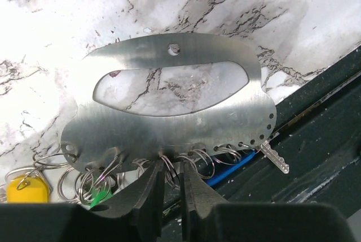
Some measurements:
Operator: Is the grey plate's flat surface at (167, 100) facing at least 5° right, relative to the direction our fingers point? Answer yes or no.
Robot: Yes
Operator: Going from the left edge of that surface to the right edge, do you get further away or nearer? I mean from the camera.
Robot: Further away
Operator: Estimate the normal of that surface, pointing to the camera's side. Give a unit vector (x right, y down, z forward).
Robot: (0.23, 0.18, -0.96)
